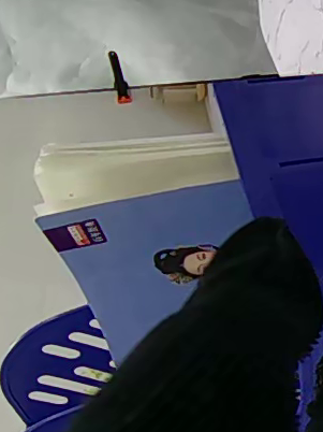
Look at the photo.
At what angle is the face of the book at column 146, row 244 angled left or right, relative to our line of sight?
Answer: right by 8 degrees
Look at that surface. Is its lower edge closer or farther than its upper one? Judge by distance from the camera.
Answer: farther
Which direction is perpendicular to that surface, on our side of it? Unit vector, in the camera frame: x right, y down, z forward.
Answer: (0.09, 0.75, -0.66)
